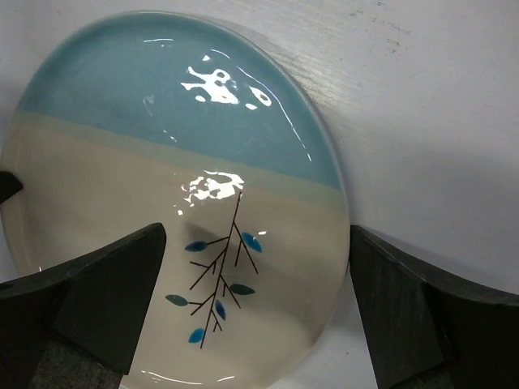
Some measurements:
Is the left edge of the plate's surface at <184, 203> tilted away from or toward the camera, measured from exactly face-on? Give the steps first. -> Normal (right, down, forward): (-0.29, 0.18, -0.94)
Result: away from the camera
